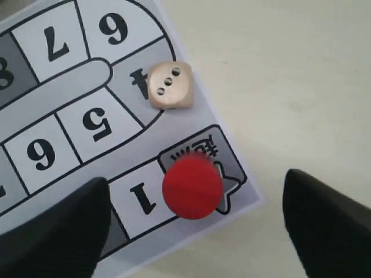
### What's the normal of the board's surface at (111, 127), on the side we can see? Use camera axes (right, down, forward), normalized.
x=-0.03, y=0.03, z=-1.00

